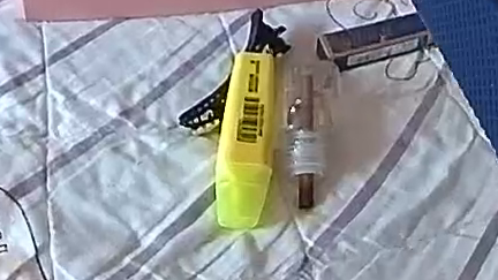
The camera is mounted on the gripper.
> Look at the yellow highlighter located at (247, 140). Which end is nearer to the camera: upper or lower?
the lower end
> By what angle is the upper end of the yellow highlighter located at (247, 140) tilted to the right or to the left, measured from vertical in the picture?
to the right by 6°
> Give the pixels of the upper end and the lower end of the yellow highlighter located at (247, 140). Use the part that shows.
(255, 51) and (237, 229)
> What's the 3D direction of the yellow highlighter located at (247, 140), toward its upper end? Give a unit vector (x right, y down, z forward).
[0.05, -0.85, 0.52]
